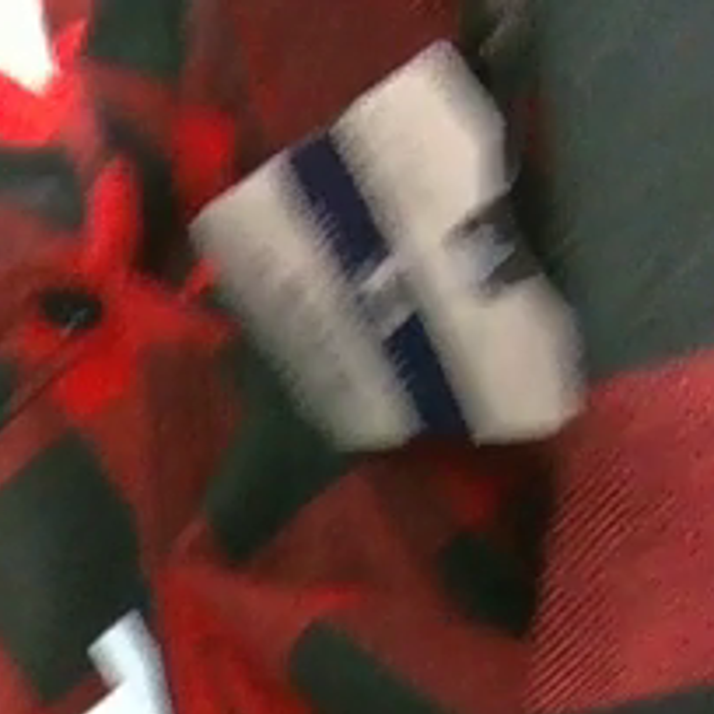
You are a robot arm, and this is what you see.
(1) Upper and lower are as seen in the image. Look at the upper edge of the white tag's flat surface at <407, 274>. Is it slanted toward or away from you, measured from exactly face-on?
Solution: toward me
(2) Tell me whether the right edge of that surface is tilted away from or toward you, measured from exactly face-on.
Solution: toward me
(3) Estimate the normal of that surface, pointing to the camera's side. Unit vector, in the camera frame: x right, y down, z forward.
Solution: [-0.77, 0.48, -0.42]
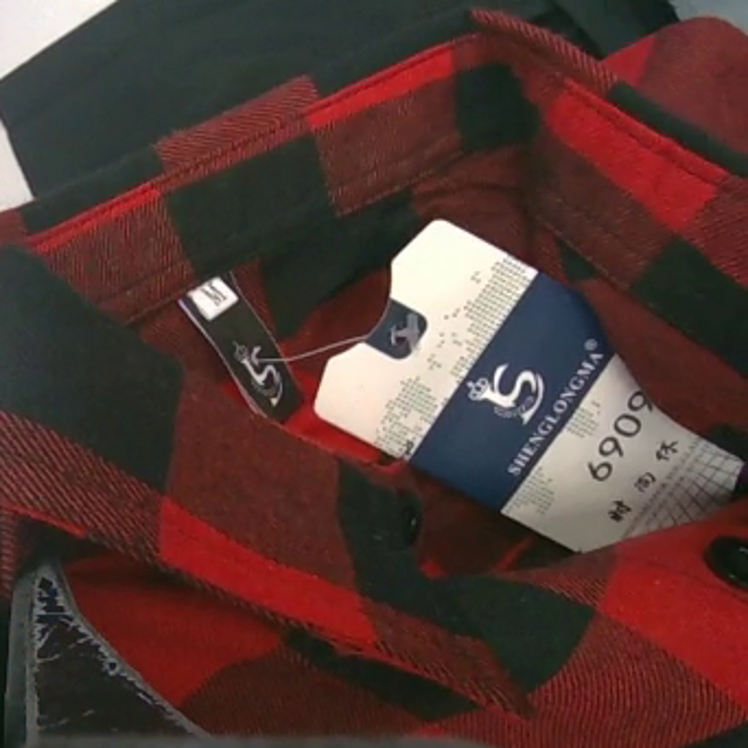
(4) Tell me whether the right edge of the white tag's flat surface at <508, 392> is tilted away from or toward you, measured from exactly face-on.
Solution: away from me
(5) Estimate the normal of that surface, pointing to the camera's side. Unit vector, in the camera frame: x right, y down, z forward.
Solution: [0.19, 0.07, -0.98]
